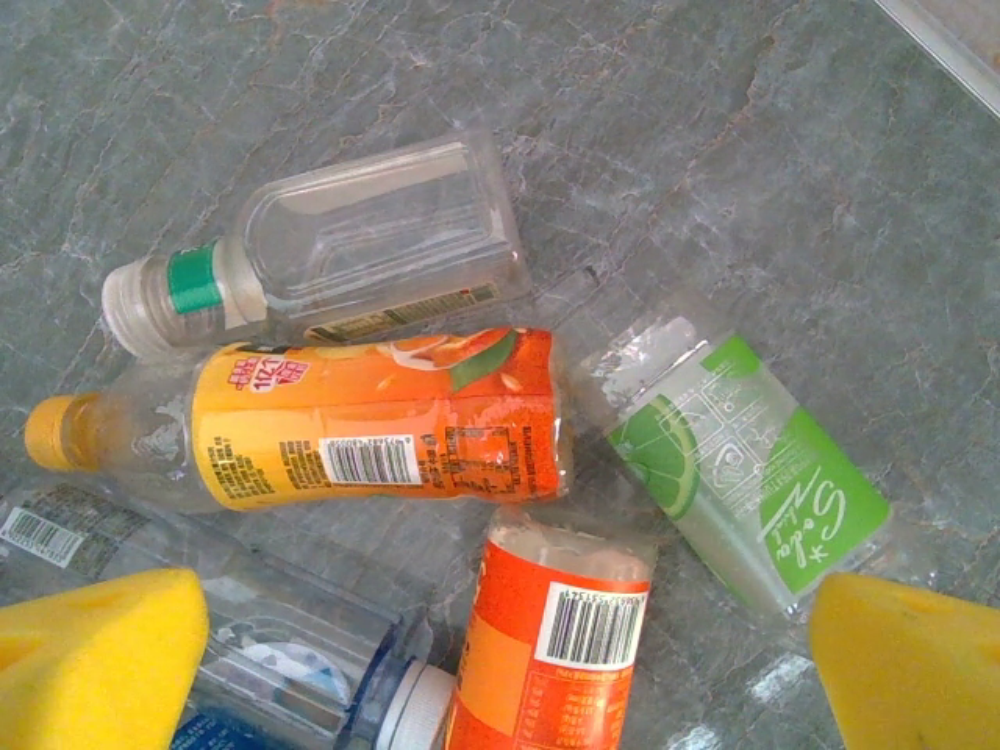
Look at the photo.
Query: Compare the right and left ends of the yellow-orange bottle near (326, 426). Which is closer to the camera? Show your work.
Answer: Ends: left (25, 445); right (566, 411)
Axis, right to left (right, down, forward): [-0.99, 0.07, 0.14]
Result: Right.
